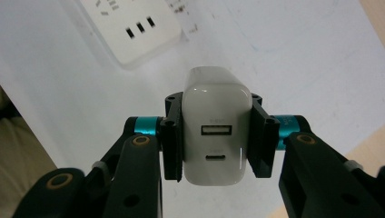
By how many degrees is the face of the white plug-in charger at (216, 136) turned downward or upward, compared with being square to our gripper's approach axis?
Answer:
1 deg upward
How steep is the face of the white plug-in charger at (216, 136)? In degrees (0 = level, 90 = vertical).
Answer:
21 deg
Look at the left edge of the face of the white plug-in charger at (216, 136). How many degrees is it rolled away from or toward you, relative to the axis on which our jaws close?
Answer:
0 deg
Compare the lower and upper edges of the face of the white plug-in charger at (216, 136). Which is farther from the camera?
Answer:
The lower edge
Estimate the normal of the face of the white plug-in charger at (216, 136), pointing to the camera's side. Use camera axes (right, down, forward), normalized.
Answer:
[0.00, 0.29, -0.96]
